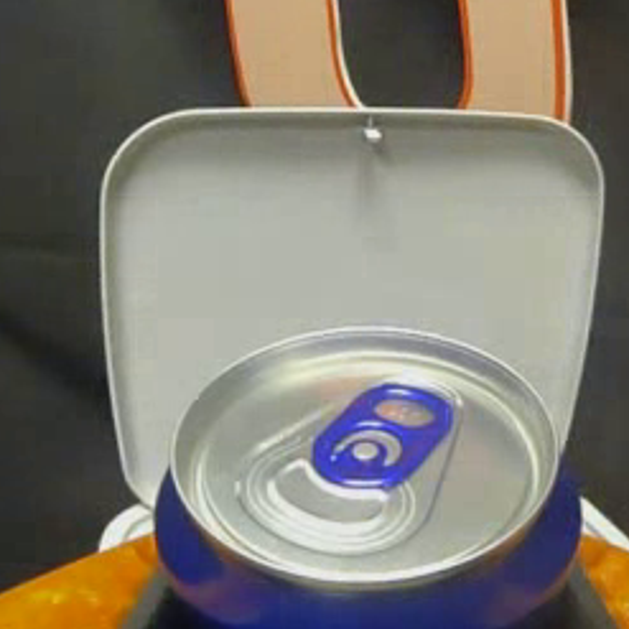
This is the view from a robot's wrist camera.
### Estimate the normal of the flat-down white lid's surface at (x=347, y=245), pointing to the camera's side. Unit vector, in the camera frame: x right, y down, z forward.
x=0.17, y=0.39, z=-0.91

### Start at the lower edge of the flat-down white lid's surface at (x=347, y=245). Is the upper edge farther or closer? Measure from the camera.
closer

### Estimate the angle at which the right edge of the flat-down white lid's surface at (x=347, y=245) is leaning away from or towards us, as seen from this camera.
13° away from us

